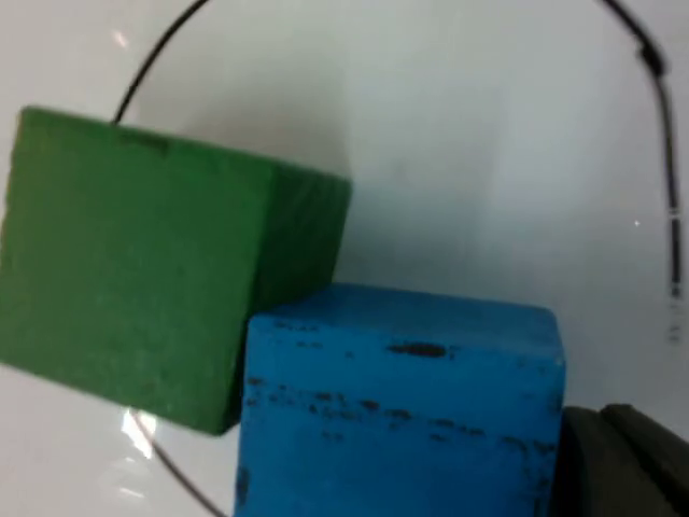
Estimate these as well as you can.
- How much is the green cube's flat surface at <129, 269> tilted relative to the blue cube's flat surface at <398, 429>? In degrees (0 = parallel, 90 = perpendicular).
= 3 degrees
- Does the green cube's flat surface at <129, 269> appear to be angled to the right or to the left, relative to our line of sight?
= To the left
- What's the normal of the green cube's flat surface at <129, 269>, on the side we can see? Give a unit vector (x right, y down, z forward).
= [-0.29, 0.00, -0.96]
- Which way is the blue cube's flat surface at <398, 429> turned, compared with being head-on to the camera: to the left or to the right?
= To the left
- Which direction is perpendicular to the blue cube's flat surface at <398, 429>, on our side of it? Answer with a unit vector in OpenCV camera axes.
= [-0.23, 0.01, -0.97]
